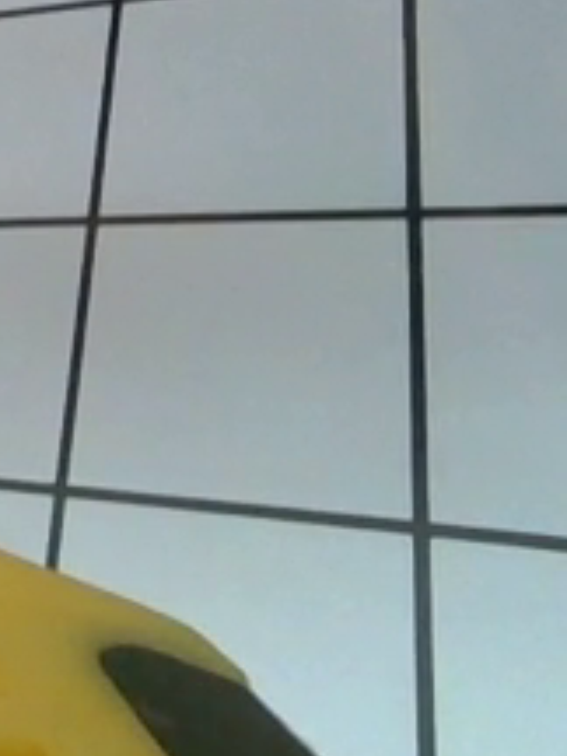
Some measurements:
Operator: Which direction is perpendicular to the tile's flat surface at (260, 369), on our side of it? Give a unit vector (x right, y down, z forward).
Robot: (-0.22, -0.41, -0.88)
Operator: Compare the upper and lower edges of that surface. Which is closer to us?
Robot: lower
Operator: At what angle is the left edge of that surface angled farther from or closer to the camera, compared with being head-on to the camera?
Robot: farther by 15 degrees
